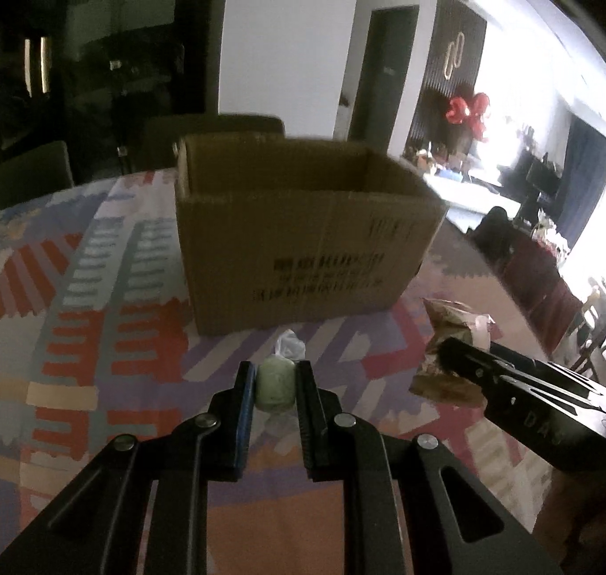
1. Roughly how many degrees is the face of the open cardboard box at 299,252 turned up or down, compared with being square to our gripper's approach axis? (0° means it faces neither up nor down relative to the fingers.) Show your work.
Normal (right, down, forward): (0.29, 0.73, -0.61)
Fingers: (-0.11, -0.22, 0.97)
Result: down by 36°
